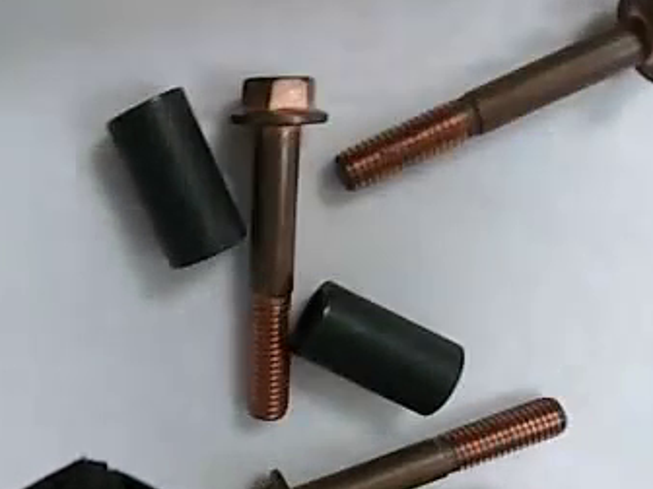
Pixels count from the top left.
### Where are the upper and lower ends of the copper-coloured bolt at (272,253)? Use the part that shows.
(278,76) and (266,420)

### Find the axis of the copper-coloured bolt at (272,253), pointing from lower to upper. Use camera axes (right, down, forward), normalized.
[0.04, -0.99, -0.16]

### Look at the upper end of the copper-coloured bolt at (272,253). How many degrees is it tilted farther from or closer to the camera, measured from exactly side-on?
closer by 10 degrees

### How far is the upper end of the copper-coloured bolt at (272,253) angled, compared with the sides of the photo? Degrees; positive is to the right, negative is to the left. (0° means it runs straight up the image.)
2

